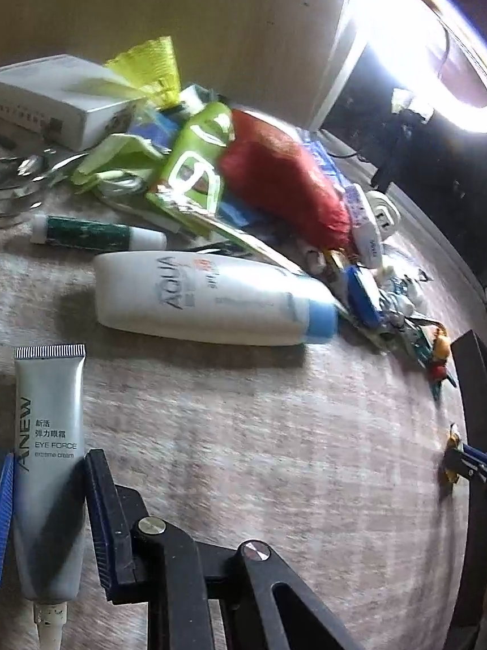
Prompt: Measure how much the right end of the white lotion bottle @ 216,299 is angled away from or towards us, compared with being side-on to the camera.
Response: 31° away from us.

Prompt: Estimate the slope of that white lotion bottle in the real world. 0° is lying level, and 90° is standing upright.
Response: 4°.

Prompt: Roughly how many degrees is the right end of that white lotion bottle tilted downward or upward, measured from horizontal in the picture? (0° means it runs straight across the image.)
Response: 7° downward.

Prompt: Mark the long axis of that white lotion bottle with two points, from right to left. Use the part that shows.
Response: 337,318 and 92,288

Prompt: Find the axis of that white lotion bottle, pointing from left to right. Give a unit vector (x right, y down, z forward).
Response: x=0.85, y=0.08, z=0.52

